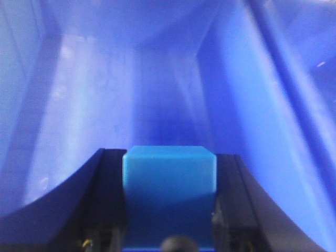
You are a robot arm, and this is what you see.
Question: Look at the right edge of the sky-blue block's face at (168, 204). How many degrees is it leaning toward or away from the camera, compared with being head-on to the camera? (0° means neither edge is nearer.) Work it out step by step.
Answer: Normal (right, down, forward): x=0.08, y=0.15, z=-0.98
Result: away by 5°

